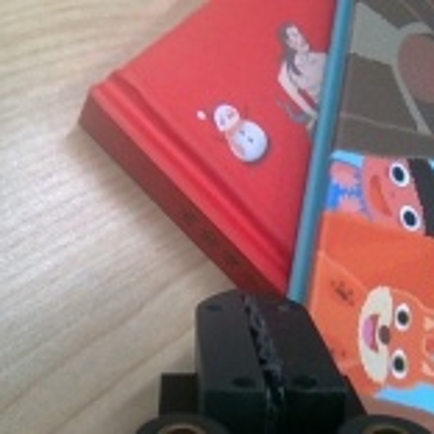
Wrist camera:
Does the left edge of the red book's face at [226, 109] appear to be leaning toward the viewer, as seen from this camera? yes
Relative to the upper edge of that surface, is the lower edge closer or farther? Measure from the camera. closer
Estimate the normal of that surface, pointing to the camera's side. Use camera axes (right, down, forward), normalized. [0.42, -0.37, -0.83]
